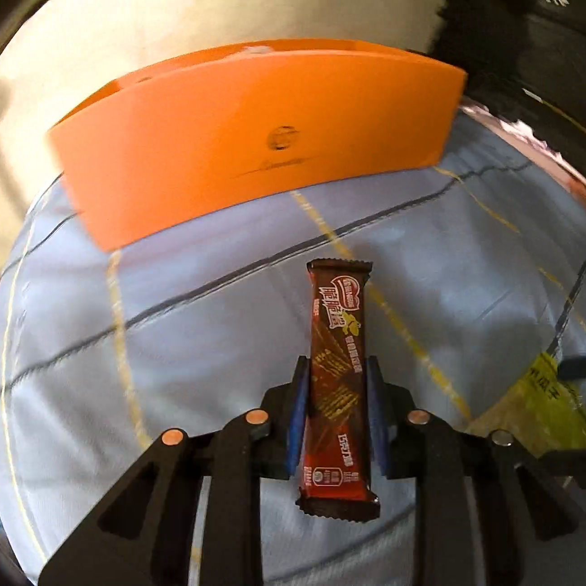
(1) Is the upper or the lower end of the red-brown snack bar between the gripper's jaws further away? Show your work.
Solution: Ends: upper (339, 259); lower (335, 521)
Axis, lower to upper (right, down, forward): x=0.11, y=-0.81, z=0.58
Result: The upper end.
